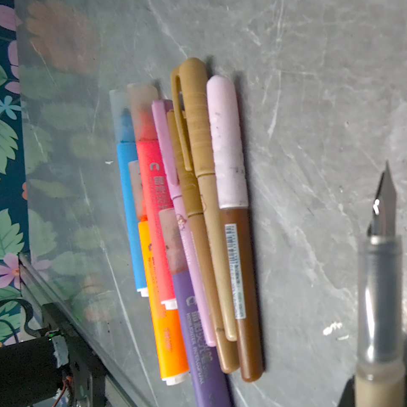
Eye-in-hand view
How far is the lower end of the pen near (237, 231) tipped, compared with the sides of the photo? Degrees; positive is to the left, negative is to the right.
-7
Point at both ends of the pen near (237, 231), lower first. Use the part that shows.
(256, 380) and (218, 75)
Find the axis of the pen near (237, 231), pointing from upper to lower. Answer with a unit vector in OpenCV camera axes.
[0.10, 0.99, -0.10]
